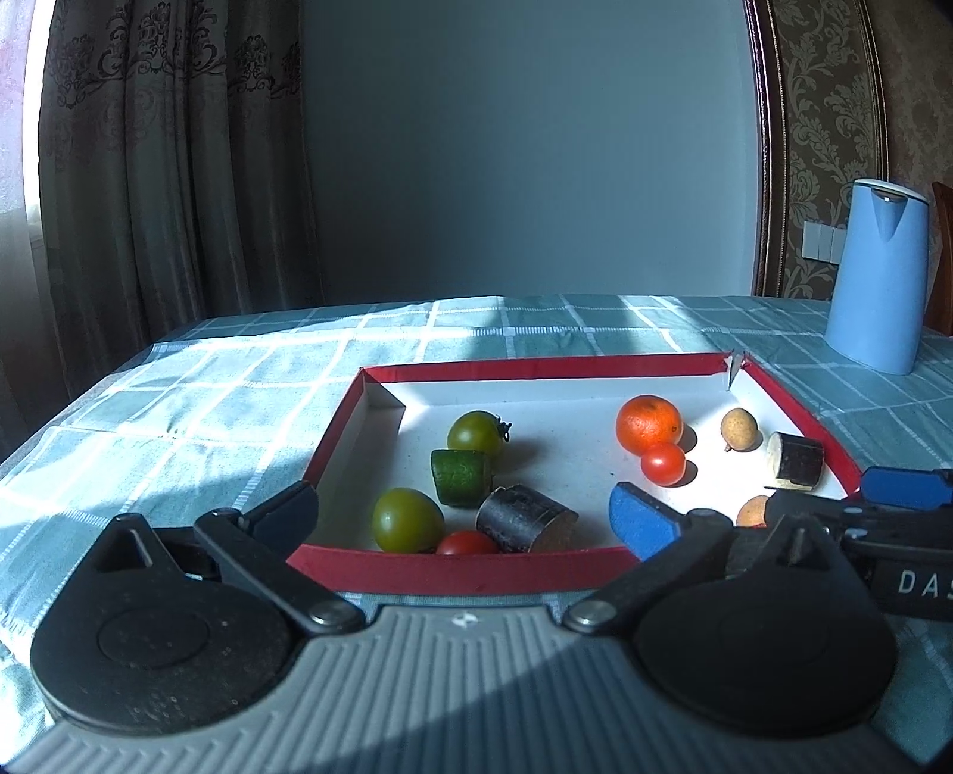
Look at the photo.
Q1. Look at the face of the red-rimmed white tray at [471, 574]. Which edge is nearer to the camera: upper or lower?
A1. upper

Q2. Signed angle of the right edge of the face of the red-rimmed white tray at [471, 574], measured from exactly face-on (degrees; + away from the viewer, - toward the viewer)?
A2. -2

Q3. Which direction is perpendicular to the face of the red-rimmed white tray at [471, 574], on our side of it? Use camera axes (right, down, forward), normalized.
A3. (0.00, 0.50, -0.86)

